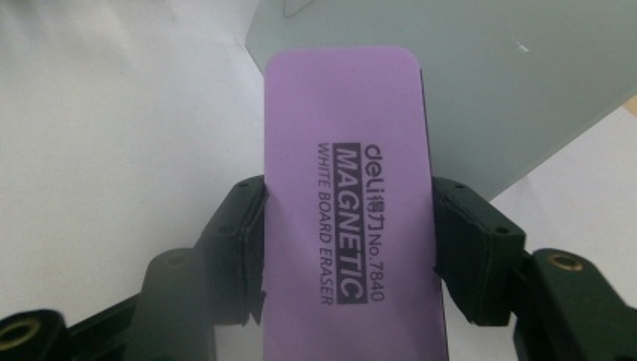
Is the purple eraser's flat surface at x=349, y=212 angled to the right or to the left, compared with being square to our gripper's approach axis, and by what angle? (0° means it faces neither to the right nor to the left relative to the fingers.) Left by 3°
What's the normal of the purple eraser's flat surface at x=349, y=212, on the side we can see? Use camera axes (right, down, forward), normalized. x=-0.03, y=-0.18, z=-0.98
